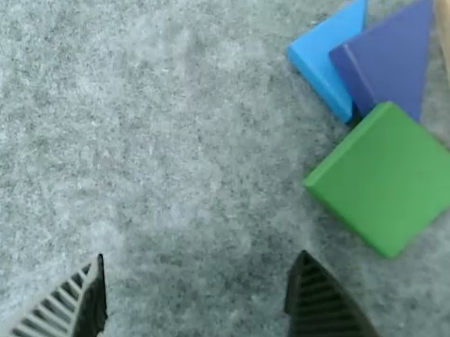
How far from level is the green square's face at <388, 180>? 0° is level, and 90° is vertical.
13 degrees
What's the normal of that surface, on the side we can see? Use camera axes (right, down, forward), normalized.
(-0.02, -0.09, -1.00)
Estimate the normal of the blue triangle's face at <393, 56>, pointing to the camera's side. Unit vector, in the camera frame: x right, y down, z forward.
(0.27, -0.17, -0.95)
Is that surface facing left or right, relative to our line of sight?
Right
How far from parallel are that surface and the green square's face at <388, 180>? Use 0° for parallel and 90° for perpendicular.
18 degrees
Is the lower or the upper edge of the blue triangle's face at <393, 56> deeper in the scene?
The upper edge
